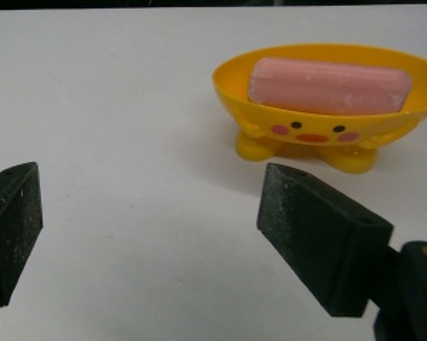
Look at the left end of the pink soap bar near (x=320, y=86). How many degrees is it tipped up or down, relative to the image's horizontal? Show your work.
Ends: left (x=250, y=78); right (x=407, y=96)
Result: 6° up
